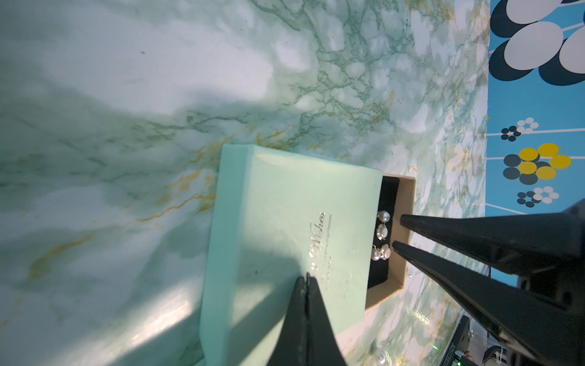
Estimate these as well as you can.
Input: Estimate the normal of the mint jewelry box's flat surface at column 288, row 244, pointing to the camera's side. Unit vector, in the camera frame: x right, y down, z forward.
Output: x=0.57, y=0.11, z=-0.81
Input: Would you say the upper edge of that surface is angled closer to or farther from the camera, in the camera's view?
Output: Closer.
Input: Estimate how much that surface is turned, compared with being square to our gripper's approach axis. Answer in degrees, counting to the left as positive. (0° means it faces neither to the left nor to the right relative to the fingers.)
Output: -39
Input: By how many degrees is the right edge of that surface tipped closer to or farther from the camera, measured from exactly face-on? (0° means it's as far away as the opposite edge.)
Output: 36° farther.
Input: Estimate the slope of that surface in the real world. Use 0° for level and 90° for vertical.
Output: 1°.
